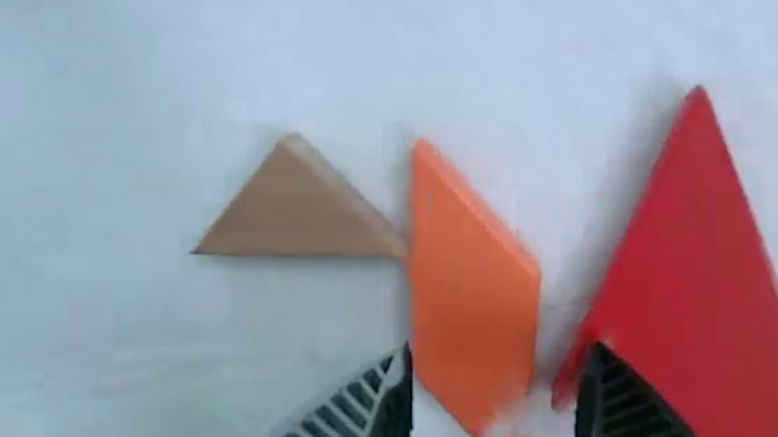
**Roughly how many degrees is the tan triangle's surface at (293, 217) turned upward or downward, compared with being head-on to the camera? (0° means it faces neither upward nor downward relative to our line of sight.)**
down by 16 degrees

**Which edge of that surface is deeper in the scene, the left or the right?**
left

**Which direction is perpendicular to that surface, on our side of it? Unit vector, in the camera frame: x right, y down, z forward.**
[-0.27, 0.25, -0.93]

